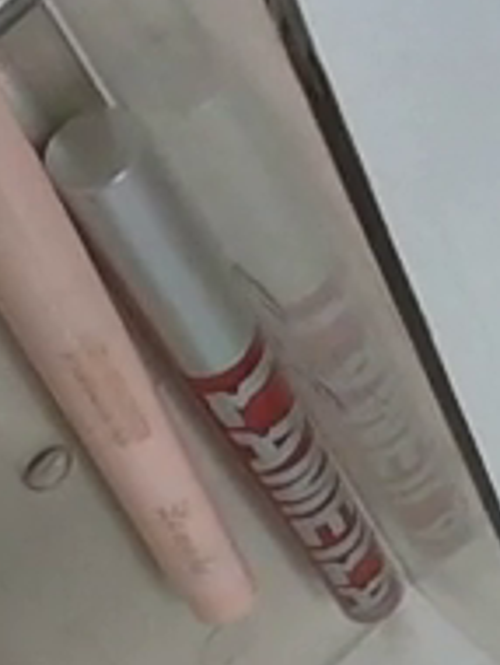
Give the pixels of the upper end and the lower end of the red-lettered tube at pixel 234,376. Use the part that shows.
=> 72,122 and 386,615
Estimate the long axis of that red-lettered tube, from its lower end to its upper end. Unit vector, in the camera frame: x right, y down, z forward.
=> x=-0.33, y=-0.55, z=-0.77
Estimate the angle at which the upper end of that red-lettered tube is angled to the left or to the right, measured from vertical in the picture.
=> 32° left
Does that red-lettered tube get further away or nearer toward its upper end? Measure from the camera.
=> Nearer
